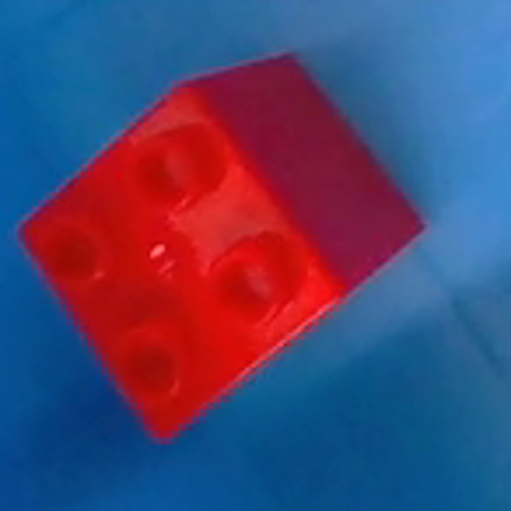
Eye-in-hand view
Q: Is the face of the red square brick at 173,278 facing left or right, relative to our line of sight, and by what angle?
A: 20 deg left
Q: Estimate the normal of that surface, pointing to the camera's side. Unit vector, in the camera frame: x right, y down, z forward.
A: (-0.29, 0.17, -0.94)
